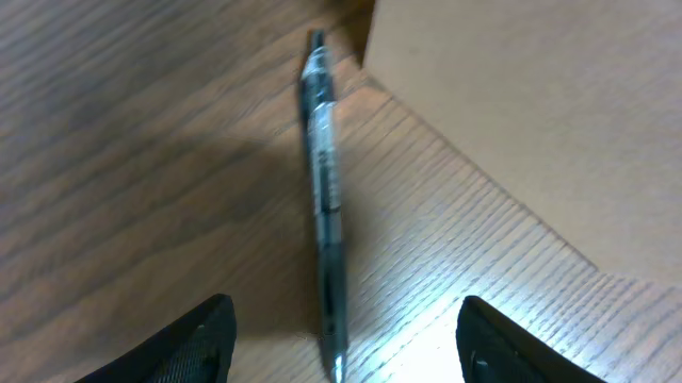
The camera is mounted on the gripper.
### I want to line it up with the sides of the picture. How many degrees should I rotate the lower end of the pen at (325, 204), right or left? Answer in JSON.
{"turn": "left", "degrees": 4}

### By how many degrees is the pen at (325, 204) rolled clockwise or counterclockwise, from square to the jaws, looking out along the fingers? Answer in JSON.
{"direction": "counterclockwise", "degrees": 6}

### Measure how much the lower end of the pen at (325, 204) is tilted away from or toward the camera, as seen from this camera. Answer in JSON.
{"direction": "toward", "degrees": 4}

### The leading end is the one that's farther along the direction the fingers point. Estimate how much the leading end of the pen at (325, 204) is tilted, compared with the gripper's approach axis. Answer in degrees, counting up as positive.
59

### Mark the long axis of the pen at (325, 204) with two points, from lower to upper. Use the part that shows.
(339, 382) and (312, 31)

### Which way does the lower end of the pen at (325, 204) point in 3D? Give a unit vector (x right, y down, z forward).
[0.08, 0.99, -0.08]

